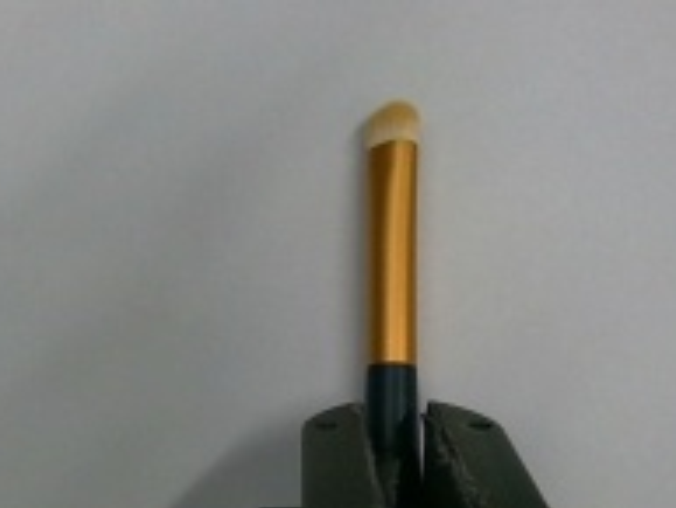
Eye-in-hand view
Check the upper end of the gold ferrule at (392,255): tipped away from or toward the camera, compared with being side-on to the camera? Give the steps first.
Ends: upper (394,141); lower (390,362)
Axis, lower to upper (right, down, forward): [0.03, -0.95, 0.31]
Result: away from the camera

